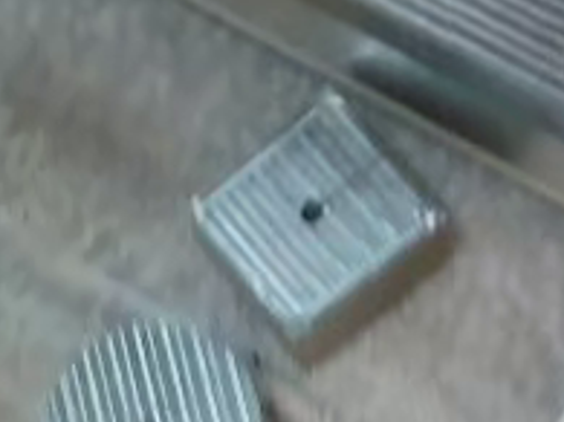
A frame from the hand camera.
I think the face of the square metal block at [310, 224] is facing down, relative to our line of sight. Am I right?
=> no
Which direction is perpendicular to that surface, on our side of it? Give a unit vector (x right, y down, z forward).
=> [-0.14, -0.37, -0.92]
